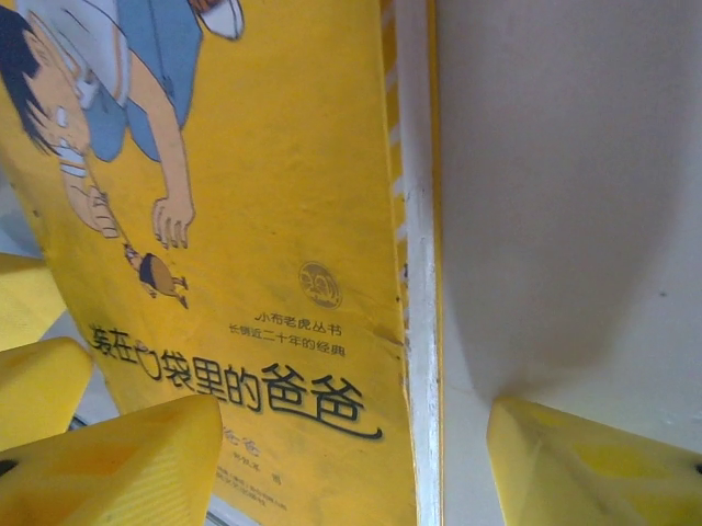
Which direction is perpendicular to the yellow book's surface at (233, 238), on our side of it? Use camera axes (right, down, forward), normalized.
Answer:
[-0.48, 0.44, -0.76]
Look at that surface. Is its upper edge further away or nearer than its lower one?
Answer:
Nearer
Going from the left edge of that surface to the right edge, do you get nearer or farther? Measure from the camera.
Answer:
Nearer
